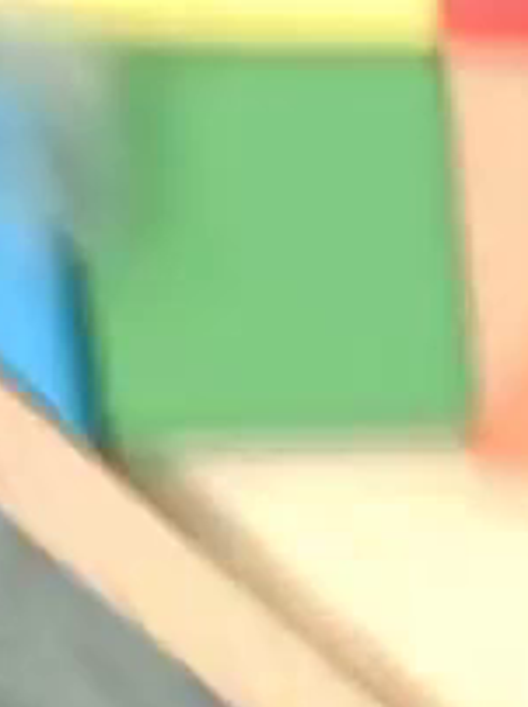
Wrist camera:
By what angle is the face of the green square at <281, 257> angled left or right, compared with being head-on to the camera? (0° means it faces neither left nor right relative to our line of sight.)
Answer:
Left by 10°.
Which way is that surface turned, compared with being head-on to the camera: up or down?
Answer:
Up.
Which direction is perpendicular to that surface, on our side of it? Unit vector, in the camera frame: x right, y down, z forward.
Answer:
x=-0.18, y=-0.16, z=-0.97
